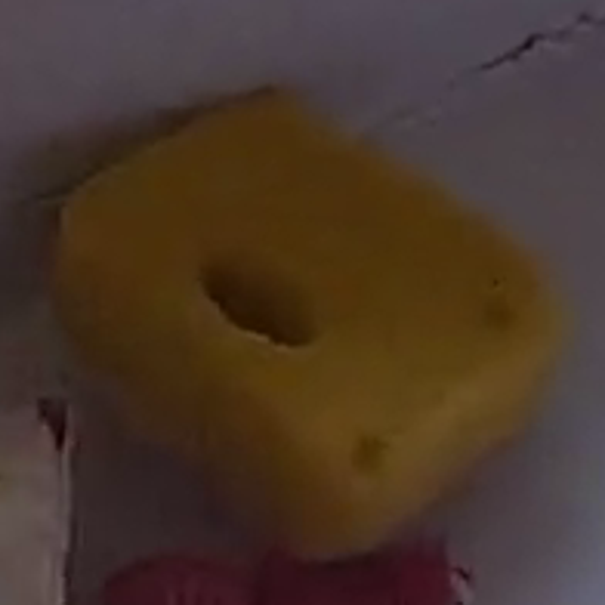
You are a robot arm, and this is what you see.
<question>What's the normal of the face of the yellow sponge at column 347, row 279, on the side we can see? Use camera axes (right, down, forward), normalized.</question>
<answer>[0.11, -0.65, -0.75]</answer>
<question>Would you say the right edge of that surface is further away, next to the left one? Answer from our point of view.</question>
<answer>yes</answer>
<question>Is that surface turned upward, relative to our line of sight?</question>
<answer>yes</answer>
